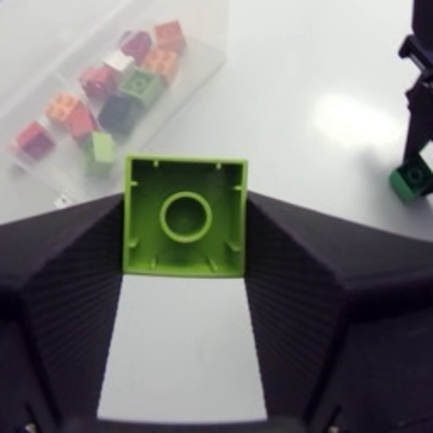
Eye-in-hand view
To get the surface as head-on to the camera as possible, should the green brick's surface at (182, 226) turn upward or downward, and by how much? turn it down by 1°
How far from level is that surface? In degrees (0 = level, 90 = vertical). 22°
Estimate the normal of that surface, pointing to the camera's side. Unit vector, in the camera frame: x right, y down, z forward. x=0.16, y=-0.04, z=-0.99
